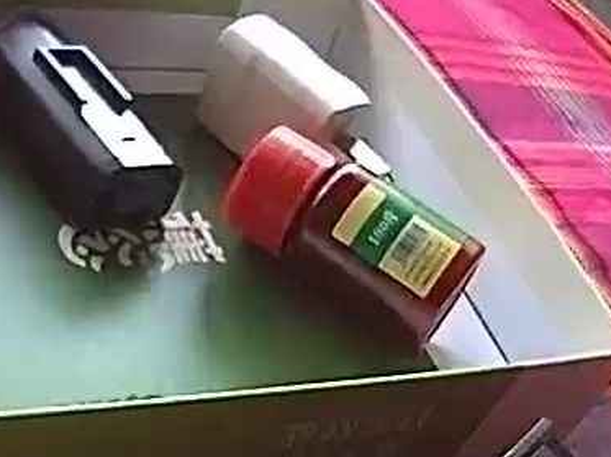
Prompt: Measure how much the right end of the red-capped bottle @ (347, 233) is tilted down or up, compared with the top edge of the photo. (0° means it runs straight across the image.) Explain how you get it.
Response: Ends: right (454, 304); left (239, 164)
Result: 33° down

